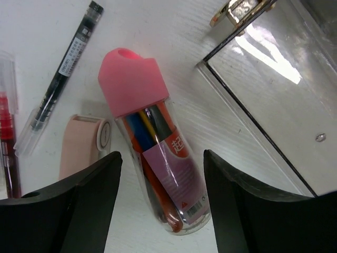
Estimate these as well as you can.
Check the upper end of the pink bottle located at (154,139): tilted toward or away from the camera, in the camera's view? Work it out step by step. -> Ends: upper (117,48); lower (192,232)
Axis, lower to upper (right, down, forward): [-0.37, -0.92, -0.13]
Result: toward
